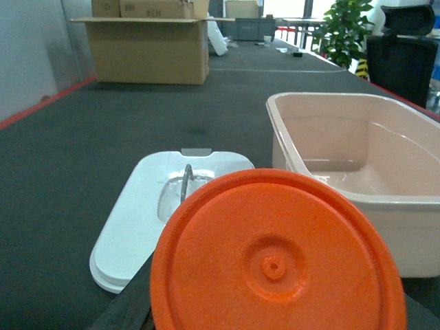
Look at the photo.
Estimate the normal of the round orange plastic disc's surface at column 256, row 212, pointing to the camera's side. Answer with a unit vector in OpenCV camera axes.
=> [-0.01, -0.20, -0.98]
